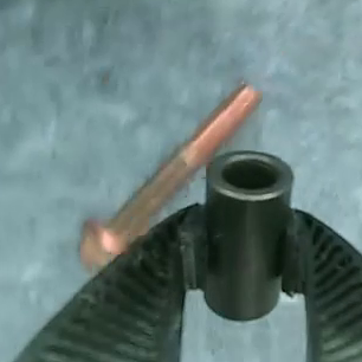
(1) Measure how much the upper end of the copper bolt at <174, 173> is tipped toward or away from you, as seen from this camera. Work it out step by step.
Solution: Ends: upper <257, 89>; lower <84, 265>
Axis, lower to upper (right, down, forward): (0.68, -0.70, -0.21)
Result: 13 degrees toward
